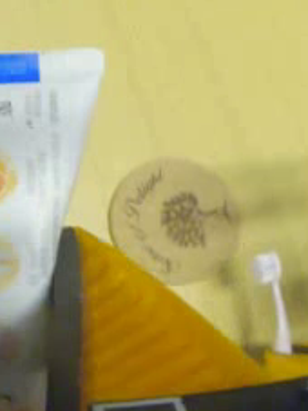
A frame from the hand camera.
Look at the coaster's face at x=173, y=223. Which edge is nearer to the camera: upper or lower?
Lower
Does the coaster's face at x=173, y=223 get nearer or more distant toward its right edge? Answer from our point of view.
More distant
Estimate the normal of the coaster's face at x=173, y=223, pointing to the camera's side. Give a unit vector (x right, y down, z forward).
[0.43, -0.25, -0.87]
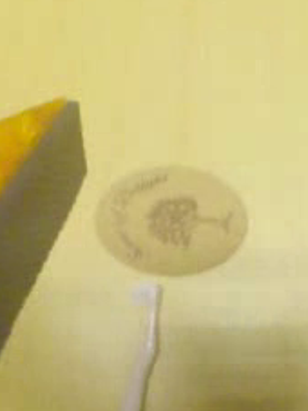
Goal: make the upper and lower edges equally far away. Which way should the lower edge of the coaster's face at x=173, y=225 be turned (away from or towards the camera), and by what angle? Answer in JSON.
{"turn": "away", "degrees": 17}
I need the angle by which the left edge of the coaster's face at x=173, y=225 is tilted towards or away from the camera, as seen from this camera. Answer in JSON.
{"direction": "away", "degrees": 8}
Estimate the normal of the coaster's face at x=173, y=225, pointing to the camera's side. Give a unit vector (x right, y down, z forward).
[-0.15, -0.32, -0.93]
